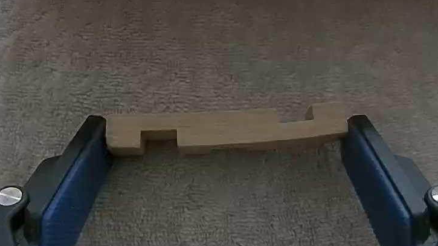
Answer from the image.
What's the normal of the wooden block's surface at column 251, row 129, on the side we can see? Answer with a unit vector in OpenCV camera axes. [0.01, -0.38, -0.93]
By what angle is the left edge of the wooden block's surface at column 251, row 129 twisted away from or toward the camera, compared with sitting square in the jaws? 1 degree toward the camera.
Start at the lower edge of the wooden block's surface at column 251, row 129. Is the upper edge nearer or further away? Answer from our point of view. Further away.
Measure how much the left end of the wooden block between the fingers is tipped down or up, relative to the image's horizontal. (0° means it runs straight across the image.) 1 degree up.
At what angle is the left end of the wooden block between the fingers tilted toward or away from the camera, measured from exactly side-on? 0 degrees.
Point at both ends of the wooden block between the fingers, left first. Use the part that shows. column 106, row 126 and column 346, row 128
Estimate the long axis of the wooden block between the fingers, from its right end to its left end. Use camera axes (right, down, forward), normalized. [-1.00, -0.01, 0.02]
